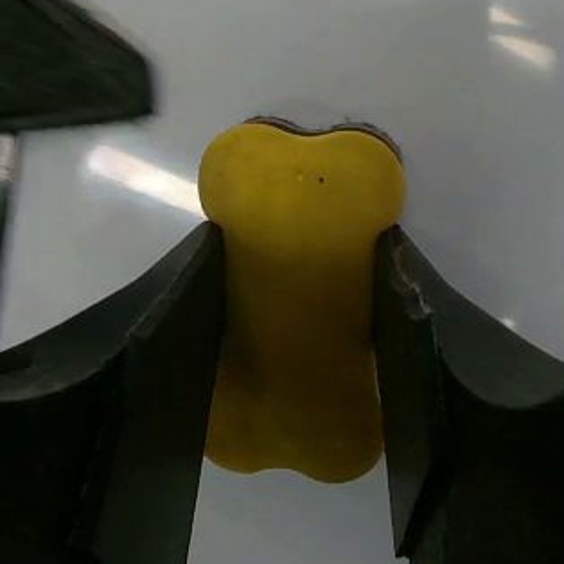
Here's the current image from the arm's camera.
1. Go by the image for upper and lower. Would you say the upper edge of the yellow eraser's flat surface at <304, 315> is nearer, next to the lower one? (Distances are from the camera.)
Yes
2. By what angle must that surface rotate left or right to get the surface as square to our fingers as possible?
0°
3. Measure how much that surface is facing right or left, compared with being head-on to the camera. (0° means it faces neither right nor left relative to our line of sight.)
2° left
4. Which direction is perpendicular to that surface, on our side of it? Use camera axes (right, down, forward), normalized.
x=-0.07, y=0.33, z=-0.94
